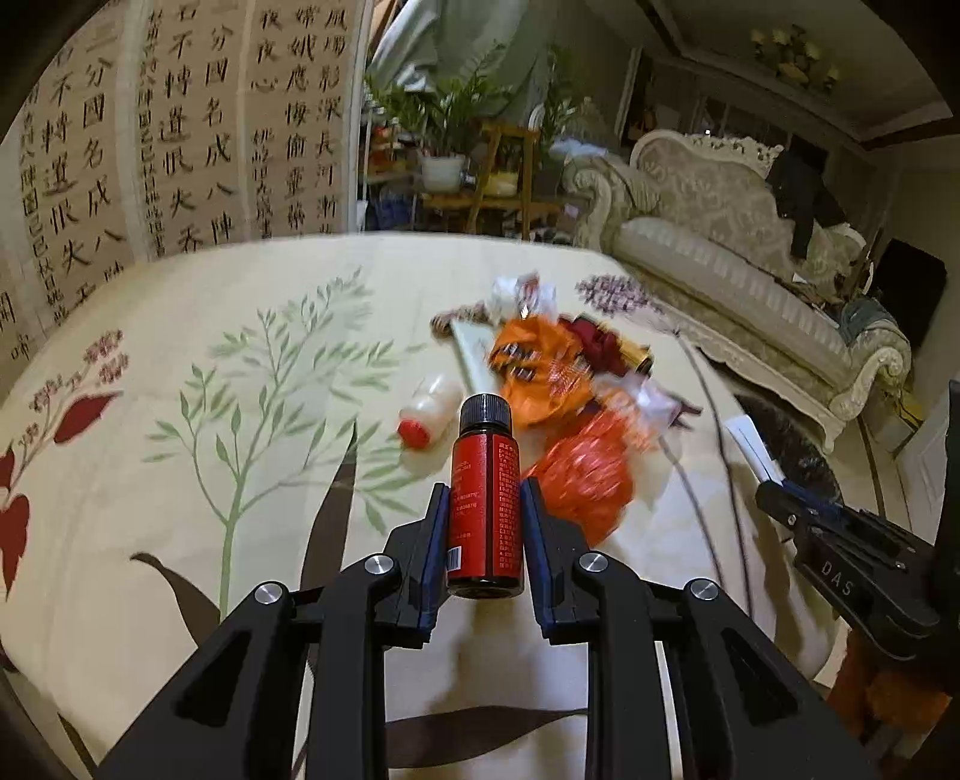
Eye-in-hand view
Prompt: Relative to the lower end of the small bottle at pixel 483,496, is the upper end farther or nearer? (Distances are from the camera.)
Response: farther

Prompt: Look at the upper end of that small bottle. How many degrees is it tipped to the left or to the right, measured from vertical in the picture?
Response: 2 deg to the right

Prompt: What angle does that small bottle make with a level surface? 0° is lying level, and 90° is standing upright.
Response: 4 deg

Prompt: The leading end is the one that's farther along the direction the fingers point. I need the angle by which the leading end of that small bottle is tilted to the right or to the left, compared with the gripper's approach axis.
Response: 2 deg to the right

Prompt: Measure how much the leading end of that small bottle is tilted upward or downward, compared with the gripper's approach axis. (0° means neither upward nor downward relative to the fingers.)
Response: 33 deg upward

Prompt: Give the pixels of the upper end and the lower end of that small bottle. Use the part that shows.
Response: 486,394 and 480,598

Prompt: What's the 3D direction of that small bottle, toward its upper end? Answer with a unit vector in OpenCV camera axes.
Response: (0.03, -0.73, 0.69)

